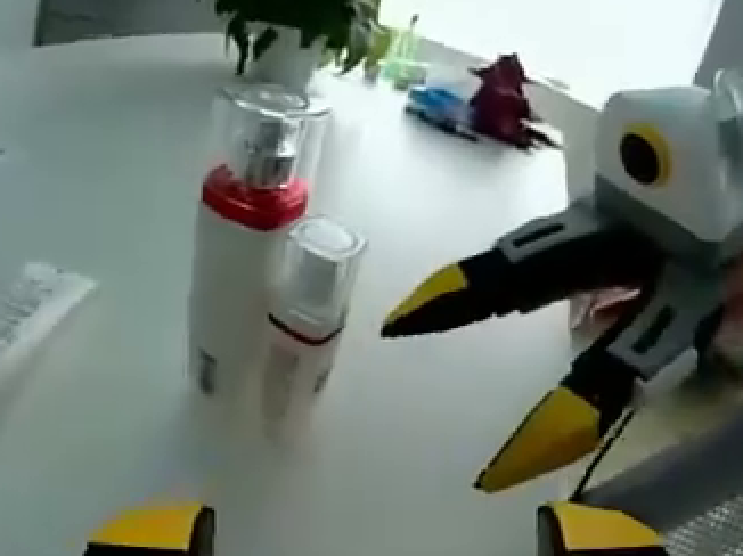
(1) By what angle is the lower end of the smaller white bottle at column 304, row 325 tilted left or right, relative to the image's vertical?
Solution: 13 deg left.
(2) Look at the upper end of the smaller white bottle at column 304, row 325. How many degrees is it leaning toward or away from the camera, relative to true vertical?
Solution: 7 deg away from the camera.
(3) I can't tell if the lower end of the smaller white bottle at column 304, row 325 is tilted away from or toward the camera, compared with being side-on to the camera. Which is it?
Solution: Away from the camera.
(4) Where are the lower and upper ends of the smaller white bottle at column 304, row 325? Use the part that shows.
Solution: column 281, row 431 and column 329, row 218
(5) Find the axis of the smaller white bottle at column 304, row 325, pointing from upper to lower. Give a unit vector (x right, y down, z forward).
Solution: (-0.26, 0.87, 0.41)
